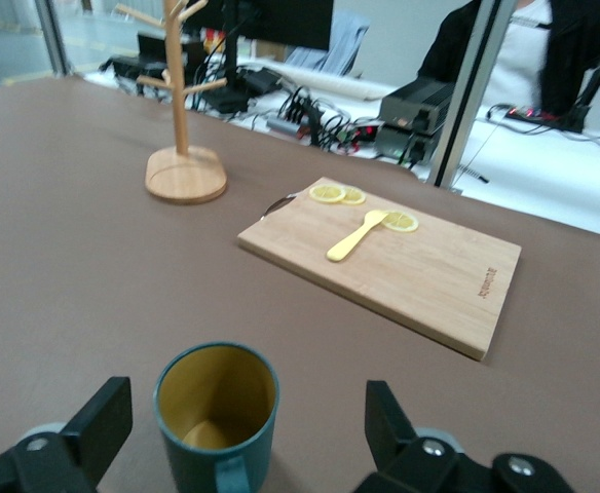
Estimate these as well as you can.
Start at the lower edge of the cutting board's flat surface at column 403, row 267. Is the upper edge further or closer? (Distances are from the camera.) further
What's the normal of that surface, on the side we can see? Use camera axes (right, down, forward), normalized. (0.09, -0.81, -0.59)
